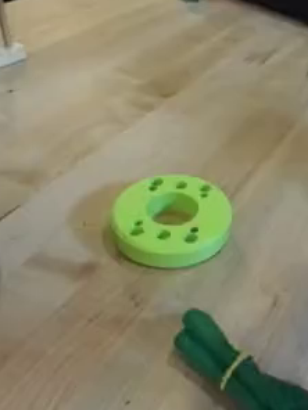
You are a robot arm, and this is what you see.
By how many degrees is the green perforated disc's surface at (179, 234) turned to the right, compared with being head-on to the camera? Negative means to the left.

0

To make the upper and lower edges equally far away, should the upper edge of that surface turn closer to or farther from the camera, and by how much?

turn it closer to the camera by 45 degrees

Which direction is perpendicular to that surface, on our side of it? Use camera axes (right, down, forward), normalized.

x=-0.03, y=-0.75, z=-0.67

